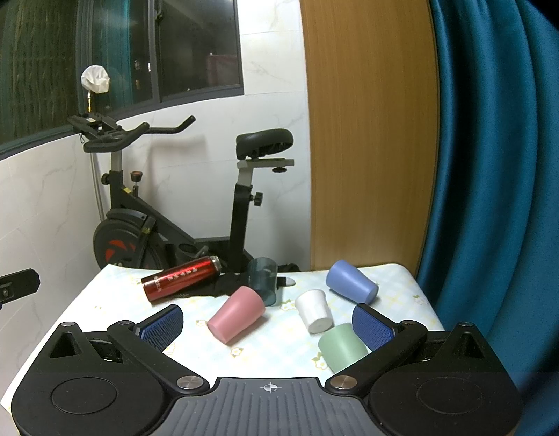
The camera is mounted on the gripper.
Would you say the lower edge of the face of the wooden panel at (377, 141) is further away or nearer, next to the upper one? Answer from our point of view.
further away

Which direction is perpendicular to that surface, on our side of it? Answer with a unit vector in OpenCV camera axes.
[-0.05, 0.43, -0.90]

